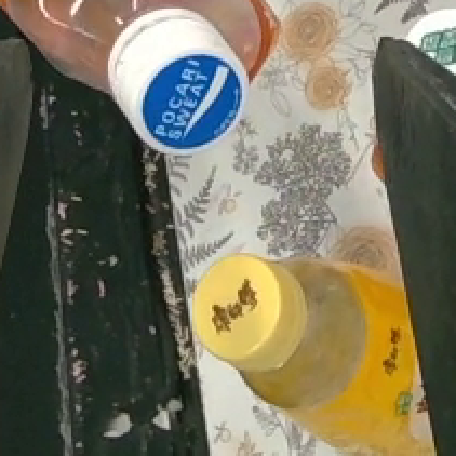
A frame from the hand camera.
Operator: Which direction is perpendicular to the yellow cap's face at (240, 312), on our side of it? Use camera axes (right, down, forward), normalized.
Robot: [-0.47, -0.24, -0.85]
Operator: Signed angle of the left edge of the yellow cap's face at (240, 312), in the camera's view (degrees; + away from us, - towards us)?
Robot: 28
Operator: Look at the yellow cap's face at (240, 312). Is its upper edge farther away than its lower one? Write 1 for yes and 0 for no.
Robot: 1
